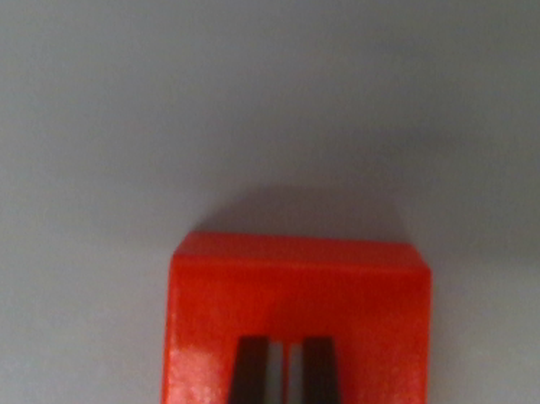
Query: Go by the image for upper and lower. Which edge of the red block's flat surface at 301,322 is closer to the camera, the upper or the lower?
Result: the upper edge
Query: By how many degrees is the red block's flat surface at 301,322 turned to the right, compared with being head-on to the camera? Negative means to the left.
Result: 2
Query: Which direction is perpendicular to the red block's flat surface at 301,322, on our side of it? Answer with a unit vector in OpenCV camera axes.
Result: [-0.01, 0.12, -0.99]
